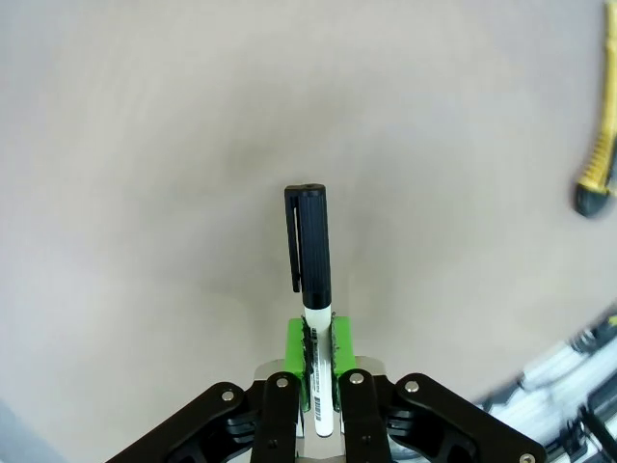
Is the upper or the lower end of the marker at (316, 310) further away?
Lower

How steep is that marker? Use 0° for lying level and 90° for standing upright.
7°

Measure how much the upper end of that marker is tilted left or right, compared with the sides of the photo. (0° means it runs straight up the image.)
Left by 5°

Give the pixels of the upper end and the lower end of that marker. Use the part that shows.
(304, 184) and (327, 436)

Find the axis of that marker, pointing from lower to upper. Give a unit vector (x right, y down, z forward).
(-0.09, -0.97, -0.25)

